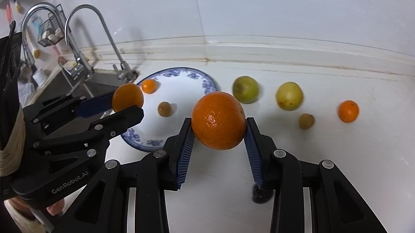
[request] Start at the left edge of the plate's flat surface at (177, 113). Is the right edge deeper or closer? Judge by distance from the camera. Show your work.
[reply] Normal (right, down, forward): x=-0.20, y=-0.60, z=-0.78
Result: Closer
